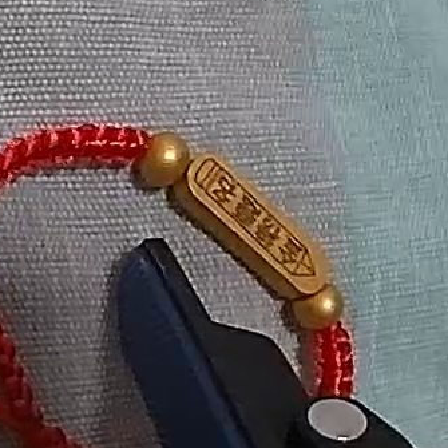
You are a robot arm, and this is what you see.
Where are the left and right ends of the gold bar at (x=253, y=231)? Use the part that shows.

(x=182, y=172) and (x=322, y=291)

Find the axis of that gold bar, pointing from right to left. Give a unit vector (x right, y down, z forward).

x=-0.76, y=-0.62, z=-0.21

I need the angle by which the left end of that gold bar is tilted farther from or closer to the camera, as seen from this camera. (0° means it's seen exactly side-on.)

14 degrees closer

